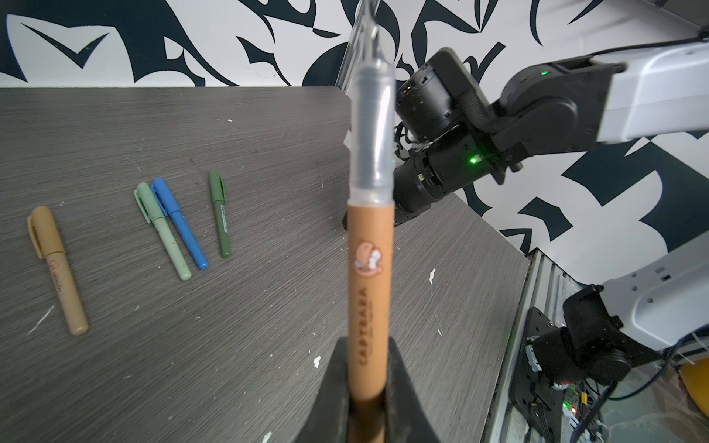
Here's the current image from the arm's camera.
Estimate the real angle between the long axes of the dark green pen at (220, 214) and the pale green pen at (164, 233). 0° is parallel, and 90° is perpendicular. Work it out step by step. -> Ends: upper (214, 170); lower (226, 258)
Axis, lower to upper (right, down, forward): (-0.38, -0.79, 0.48)
Other ends: upper (138, 183); lower (188, 279)
Other axis, lower to upper: (-0.64, -0.71, 0.30)
Result: 19°
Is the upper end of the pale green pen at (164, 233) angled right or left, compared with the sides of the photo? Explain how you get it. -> Ends: upper (138, 183); lower (188, 279)
Result: left
